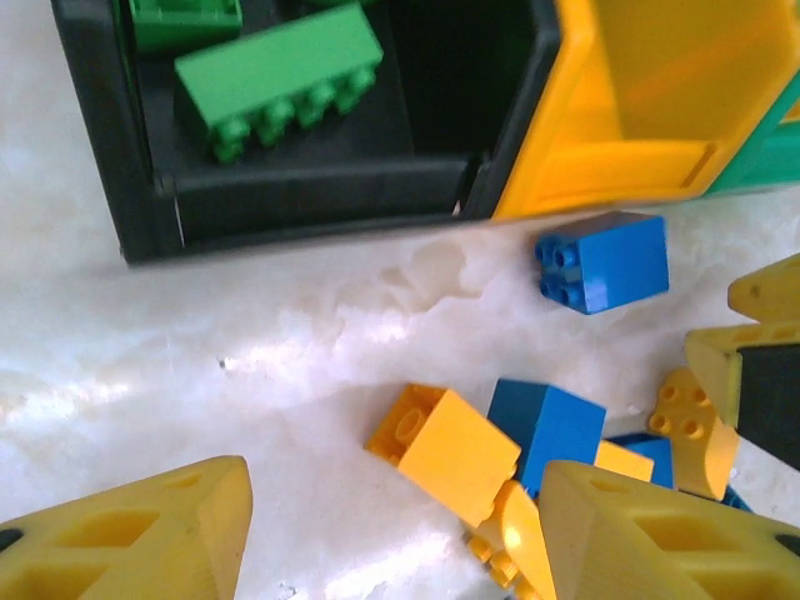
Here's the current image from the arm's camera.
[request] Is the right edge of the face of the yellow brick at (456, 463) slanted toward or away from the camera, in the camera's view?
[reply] Away from the camera
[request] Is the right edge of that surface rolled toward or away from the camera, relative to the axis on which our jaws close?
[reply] Away from the camera
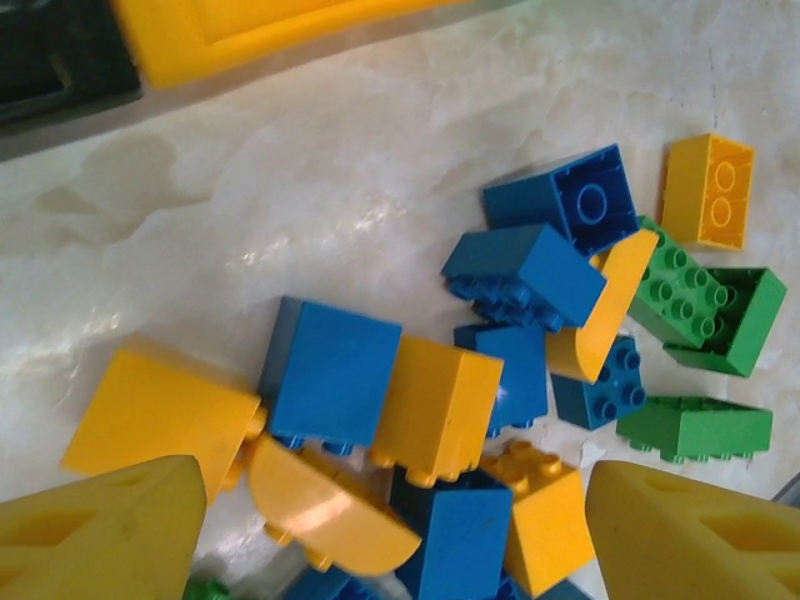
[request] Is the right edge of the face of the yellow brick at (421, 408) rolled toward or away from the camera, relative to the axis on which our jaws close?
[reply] Toward the camera
